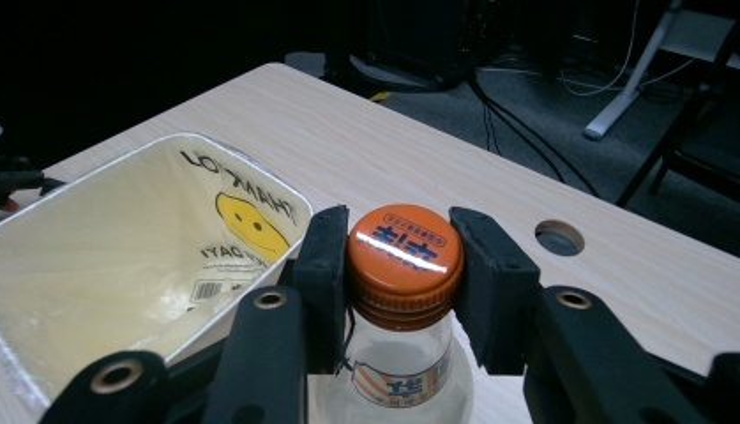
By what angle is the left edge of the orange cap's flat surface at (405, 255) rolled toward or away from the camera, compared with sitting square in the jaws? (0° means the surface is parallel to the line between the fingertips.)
0°

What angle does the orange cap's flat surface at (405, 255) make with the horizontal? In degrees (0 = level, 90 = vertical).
2°

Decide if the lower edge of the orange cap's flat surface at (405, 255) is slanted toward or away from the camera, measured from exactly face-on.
toward the camera

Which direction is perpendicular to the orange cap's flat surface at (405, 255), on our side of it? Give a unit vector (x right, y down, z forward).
x=0.03, y=-0.70, z=-0.71

